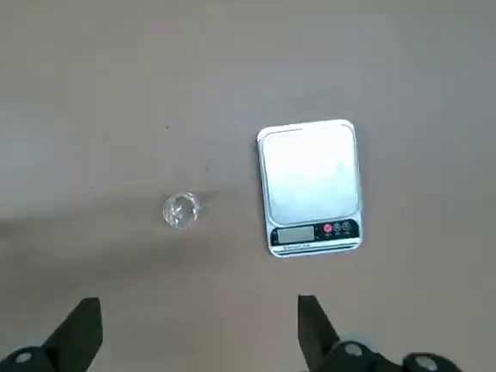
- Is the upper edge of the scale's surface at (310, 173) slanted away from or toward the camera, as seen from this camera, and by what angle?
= toward the camera by 5 deg
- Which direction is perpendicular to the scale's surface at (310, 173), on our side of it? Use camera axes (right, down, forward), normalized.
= [0.06, 0.12, -0.99]
